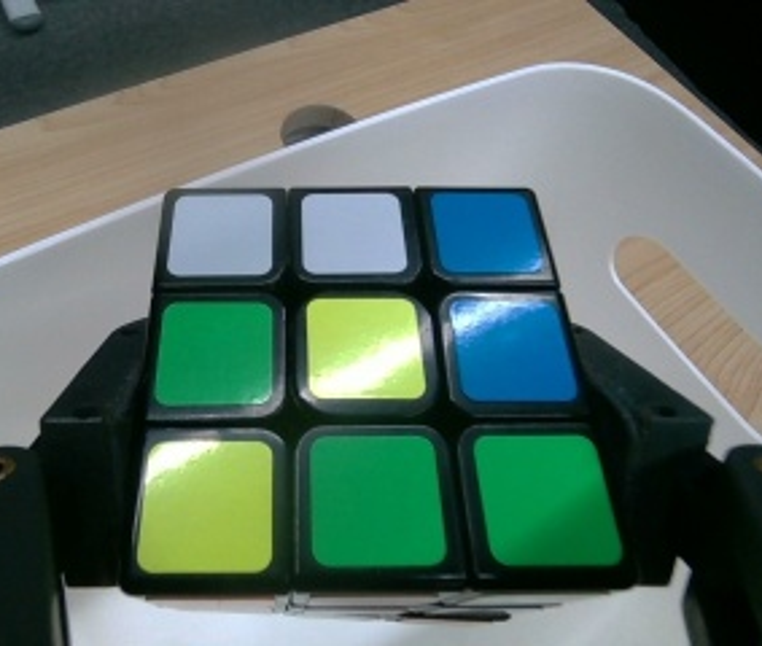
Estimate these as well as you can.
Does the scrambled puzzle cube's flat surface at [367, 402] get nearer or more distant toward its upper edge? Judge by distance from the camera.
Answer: more distant
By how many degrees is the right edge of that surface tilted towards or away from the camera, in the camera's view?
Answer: 7° away
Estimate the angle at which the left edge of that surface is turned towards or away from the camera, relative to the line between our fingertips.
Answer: 0°
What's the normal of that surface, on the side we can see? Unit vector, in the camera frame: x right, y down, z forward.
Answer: x=0.13, y=-0.51, z=-0.85
